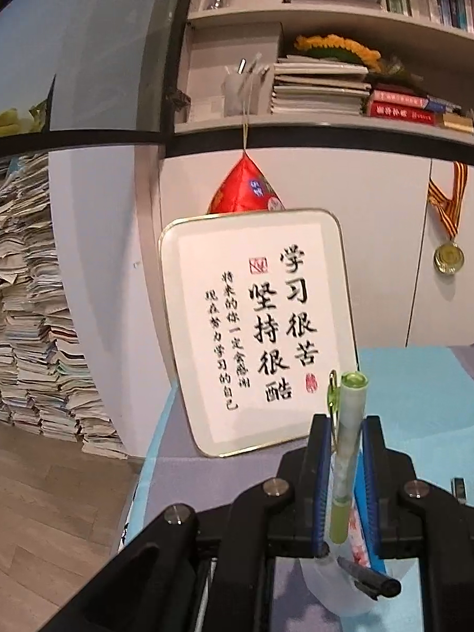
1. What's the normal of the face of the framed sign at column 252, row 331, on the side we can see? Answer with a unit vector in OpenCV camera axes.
[0.09, -0.01, -1.00]
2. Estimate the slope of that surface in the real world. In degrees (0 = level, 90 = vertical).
64 degrees.
